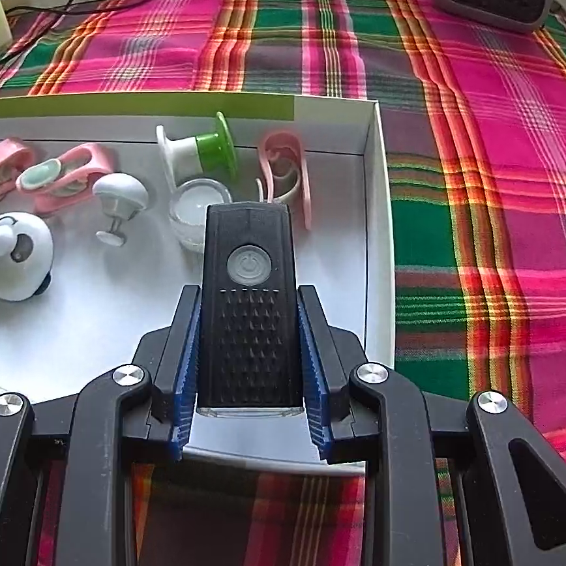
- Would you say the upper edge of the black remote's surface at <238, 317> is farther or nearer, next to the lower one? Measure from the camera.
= farther
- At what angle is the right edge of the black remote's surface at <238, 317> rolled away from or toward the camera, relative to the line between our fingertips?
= 4° toward
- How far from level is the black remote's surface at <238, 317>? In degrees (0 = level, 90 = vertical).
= 1°
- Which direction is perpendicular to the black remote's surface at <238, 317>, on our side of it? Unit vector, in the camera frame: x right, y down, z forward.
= x=0.02, y=-0.42, z=-0.91
